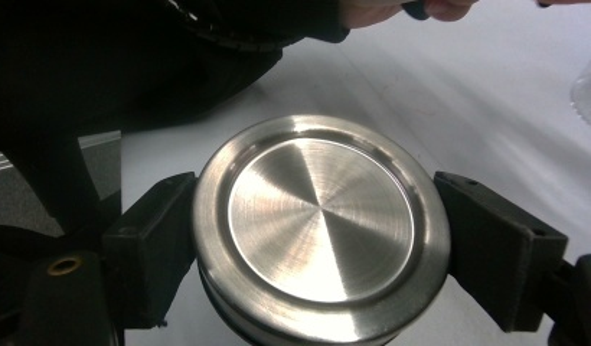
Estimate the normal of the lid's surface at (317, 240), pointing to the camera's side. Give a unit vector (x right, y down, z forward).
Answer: [0.05, -0.54, -0.84]
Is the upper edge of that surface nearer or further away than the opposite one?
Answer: Further away
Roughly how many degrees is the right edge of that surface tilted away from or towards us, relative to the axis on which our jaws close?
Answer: 1 degree away
